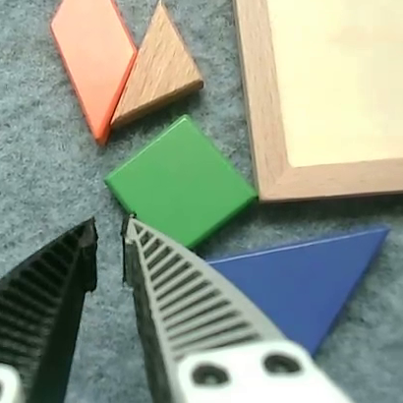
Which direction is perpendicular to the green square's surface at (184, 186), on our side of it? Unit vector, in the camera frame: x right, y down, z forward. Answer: [0.01, -0.14, -0.99]
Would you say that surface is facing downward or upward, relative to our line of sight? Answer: Up
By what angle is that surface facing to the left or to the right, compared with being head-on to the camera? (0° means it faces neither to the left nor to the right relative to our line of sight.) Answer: Left by 2°
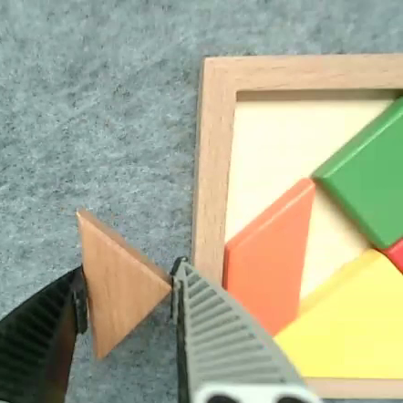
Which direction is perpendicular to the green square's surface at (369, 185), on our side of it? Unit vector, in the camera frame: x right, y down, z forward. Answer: [0.17, 0.22, -0.96]
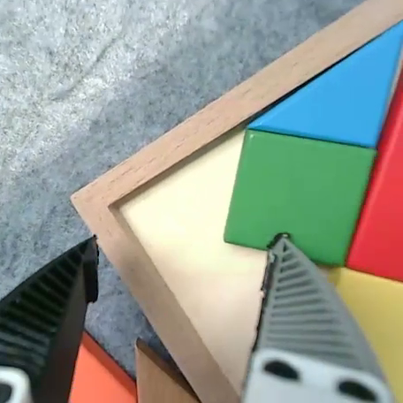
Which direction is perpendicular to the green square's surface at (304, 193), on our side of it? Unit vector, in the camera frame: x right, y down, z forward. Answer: [-0.02, 0.20, -0.98]
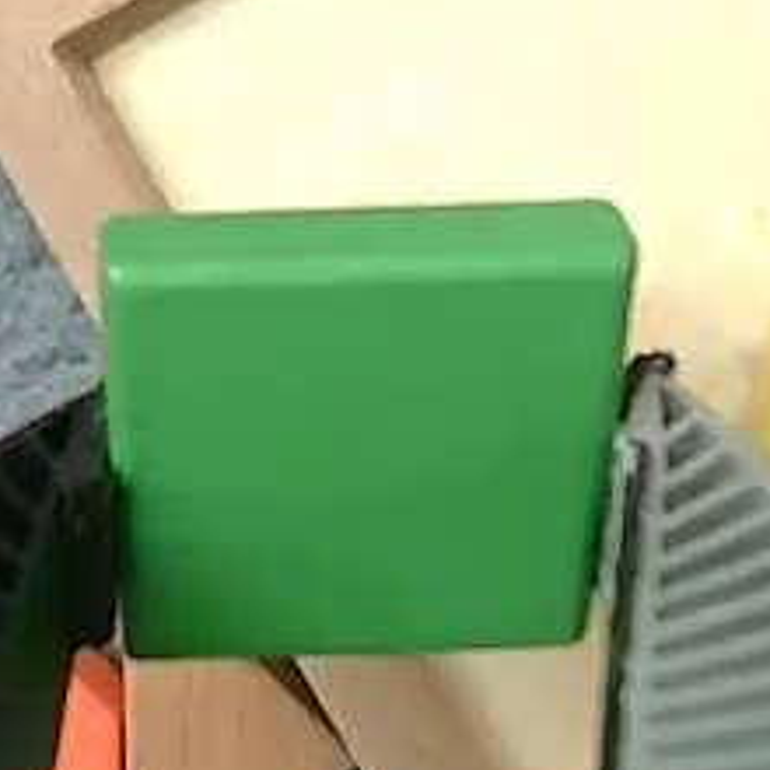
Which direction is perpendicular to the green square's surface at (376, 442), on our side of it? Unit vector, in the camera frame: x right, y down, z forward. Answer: [0.06, 0.52, -0.85]
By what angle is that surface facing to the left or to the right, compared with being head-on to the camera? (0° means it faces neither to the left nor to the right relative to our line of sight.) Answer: Right by 4°
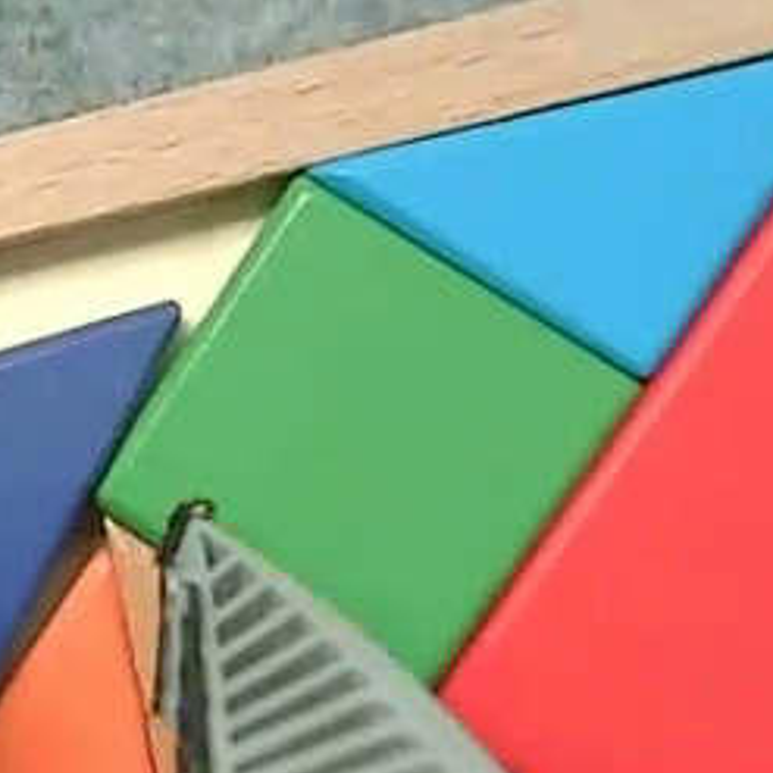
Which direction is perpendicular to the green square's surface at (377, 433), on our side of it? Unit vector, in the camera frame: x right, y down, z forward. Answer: [0.13, 0.02, -0.99]
